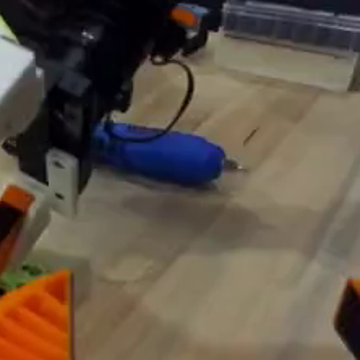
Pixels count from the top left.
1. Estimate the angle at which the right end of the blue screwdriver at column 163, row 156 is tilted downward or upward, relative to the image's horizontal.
down by 11 degrees
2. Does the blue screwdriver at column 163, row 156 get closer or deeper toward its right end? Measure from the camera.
closer
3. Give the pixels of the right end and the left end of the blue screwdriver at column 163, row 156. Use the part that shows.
column 236, row 171 and column 93, row 142
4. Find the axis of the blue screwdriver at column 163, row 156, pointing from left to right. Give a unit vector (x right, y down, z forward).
(0.96, 0.21, -0.19)
